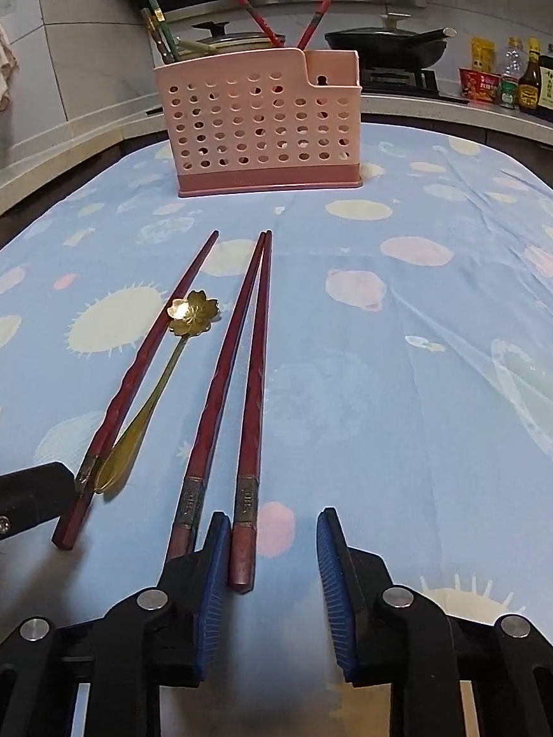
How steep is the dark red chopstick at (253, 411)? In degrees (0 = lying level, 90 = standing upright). 1°
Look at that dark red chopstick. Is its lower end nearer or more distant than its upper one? Nearer
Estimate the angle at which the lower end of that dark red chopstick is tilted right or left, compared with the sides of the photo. Left by 5°
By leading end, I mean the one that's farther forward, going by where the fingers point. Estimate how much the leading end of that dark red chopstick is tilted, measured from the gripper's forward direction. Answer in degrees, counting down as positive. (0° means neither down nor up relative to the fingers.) -37
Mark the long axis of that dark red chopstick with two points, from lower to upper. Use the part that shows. (240, 592) and (269, 231)
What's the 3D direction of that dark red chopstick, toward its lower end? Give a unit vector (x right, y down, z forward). [-0.02, 0.69, -0.73]
